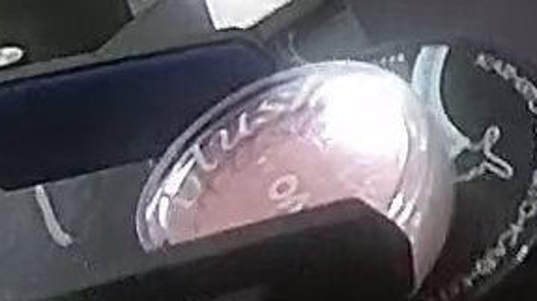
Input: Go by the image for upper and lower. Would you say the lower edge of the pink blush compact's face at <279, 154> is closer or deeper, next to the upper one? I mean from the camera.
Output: Closer.
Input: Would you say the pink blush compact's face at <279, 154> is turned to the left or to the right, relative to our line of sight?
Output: To the left.
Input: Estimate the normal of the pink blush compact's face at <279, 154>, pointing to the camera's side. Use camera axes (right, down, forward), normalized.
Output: [-0.55, -0.59, -0.60]
